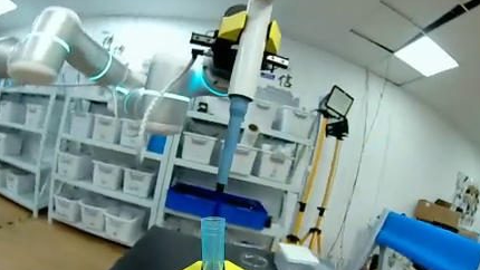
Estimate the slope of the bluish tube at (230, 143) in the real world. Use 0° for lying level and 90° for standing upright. 87 degrees.
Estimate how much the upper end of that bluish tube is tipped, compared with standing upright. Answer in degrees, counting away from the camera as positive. -3
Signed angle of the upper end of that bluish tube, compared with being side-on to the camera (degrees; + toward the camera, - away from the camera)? -1
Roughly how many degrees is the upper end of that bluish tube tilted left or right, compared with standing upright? 0 degrees.
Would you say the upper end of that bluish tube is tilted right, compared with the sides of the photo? Yes.
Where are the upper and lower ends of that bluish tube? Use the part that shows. (241, 95) and (219, 190)
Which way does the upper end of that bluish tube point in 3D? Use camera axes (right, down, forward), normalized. (0.23, -0.97, 0.07)
